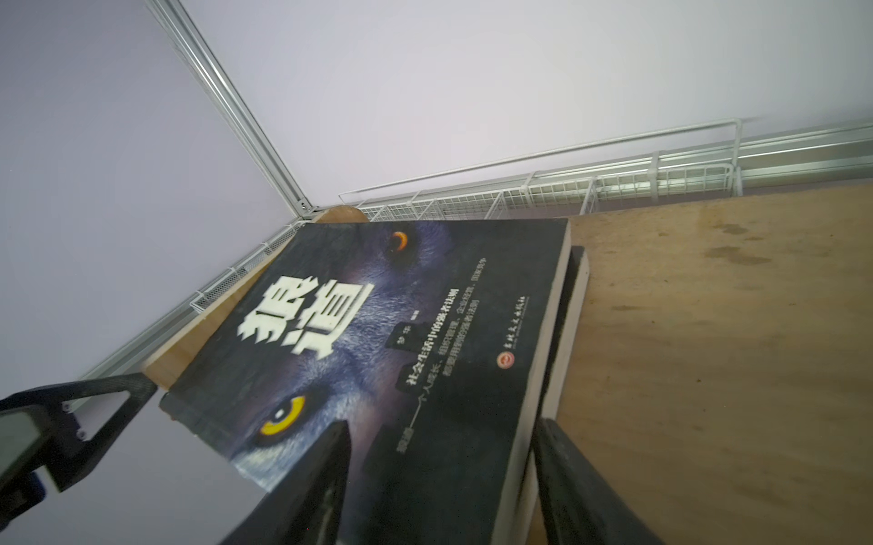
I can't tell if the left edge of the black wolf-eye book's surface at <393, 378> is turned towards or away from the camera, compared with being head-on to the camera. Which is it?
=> away
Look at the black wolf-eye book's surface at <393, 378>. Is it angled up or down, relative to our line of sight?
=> up
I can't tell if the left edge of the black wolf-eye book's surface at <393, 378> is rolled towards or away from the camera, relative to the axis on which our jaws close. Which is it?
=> away
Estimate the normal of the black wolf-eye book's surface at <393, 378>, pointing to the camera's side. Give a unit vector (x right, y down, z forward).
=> x=-0.39, y=-0.64, z=-0.66
